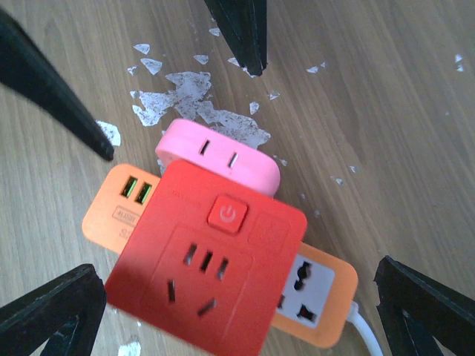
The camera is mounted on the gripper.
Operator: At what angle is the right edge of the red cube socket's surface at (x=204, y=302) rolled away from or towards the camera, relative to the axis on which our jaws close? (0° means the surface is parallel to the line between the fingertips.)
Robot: 3 degrees away
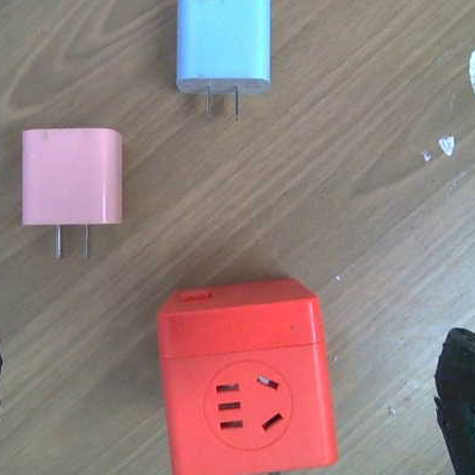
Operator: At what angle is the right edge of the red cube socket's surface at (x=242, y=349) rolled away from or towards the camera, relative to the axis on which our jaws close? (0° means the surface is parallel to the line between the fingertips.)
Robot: 0 degrees
